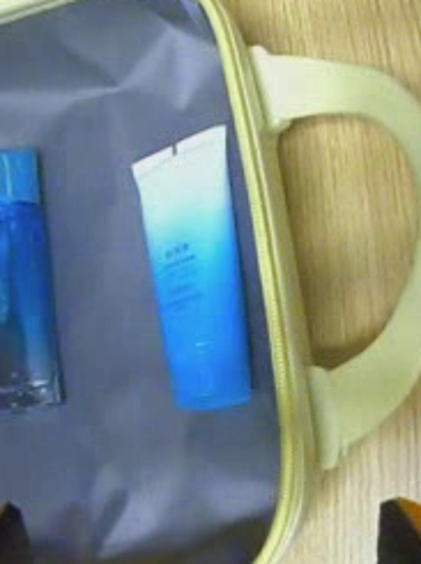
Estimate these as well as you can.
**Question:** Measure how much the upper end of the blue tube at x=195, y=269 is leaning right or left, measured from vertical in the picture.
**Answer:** 9° left.

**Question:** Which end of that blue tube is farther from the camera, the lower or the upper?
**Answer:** Upper.

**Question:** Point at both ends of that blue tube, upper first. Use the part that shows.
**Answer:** x=173, y=130 and x=217, y=409

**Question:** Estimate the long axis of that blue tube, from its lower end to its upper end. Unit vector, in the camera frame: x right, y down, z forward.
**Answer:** x=-0.14, y=-0.93, z=0.35

